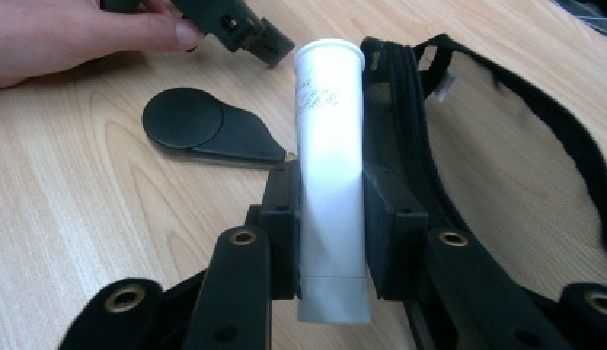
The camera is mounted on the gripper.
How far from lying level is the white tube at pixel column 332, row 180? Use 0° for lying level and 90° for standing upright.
15°
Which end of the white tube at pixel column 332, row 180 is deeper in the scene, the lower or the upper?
the upper end
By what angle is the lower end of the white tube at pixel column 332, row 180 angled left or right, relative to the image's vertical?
left by 1°
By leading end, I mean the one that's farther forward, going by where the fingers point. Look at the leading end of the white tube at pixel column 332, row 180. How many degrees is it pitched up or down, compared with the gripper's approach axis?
up by 58°
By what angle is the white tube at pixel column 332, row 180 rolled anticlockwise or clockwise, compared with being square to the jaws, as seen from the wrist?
clockwise by 2°
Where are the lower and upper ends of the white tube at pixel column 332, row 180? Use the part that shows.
column 330, row 323 and column 334, row 39
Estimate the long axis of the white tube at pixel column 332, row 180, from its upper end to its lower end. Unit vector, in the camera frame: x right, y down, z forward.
[-0.03, 0.97, -0.25]
